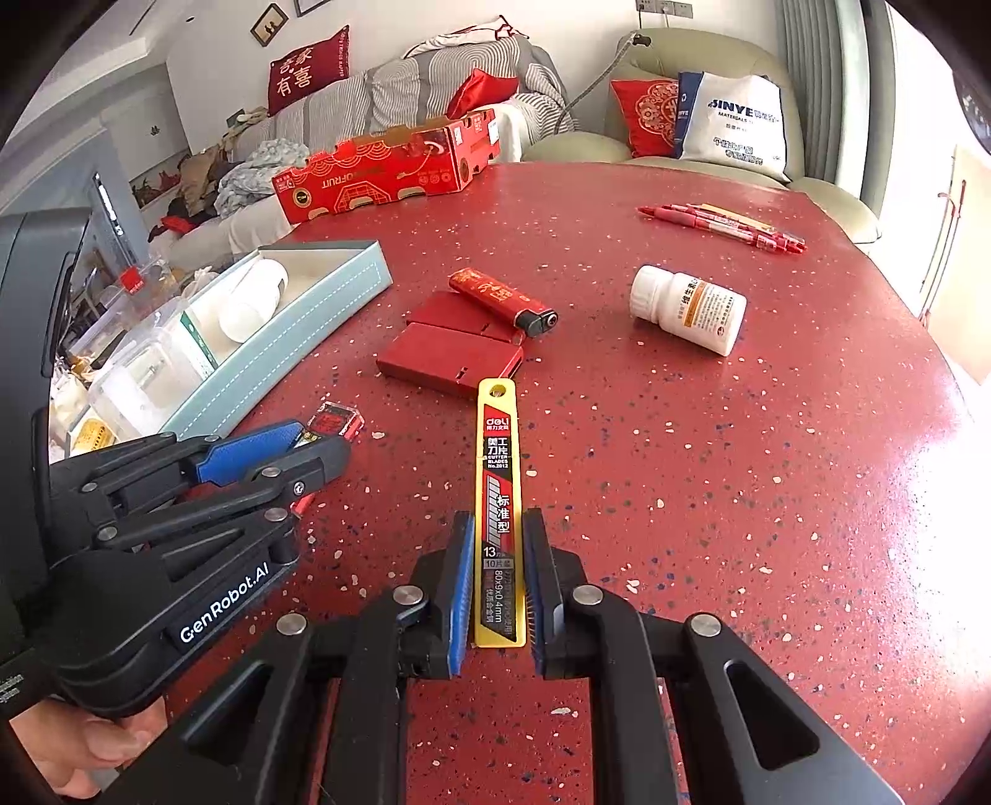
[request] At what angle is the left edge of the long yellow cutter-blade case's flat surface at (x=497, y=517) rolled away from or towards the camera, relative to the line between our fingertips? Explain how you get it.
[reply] Normal (right, down, forward): [-0.05, -0.61, -0.79]
Line between the fingertips: [1.00, 0.00, -0.01]
Result: away by 3°
